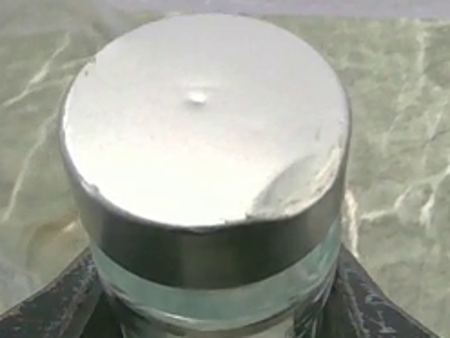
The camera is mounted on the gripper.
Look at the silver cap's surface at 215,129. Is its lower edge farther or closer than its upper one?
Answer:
Closer
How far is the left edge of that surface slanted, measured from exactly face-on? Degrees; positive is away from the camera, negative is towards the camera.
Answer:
3
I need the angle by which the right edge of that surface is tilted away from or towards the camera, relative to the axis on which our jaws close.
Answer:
0 deg
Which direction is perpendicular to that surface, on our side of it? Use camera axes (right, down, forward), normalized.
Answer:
x=-0.03, y=-0.54, z=-0.84
